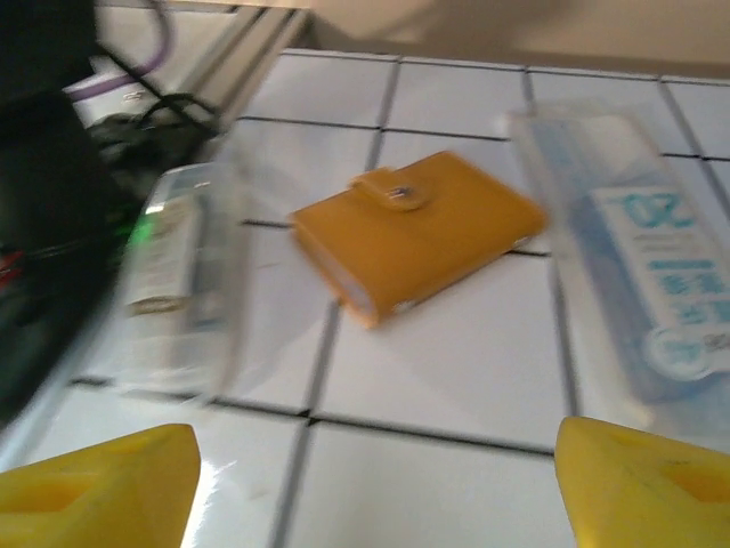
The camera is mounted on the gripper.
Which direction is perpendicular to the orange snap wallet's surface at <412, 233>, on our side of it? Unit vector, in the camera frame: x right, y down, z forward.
x=0.04, y=-0.62, z=-0.79

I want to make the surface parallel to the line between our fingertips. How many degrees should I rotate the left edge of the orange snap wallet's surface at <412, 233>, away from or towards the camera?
Turn it away from the camera by 3 degrees

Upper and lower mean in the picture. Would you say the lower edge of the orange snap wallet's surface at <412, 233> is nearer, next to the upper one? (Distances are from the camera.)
Yes

